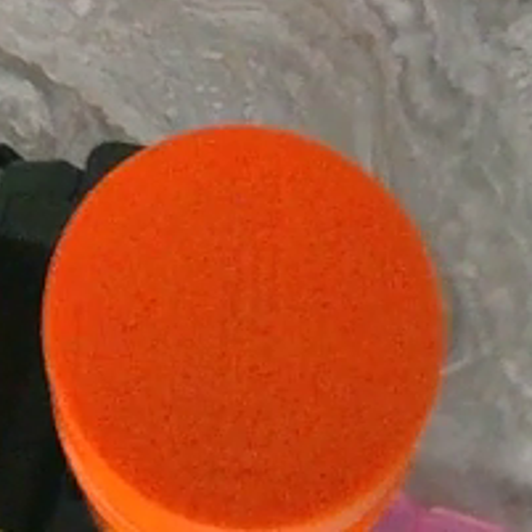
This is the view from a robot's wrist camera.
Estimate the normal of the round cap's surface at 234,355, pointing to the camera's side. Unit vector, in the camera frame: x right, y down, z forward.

(-0.01, -0.33, -0.94)

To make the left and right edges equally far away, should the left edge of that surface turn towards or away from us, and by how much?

turn it towards us by 2 degrees

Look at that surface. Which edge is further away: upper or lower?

the upper edge

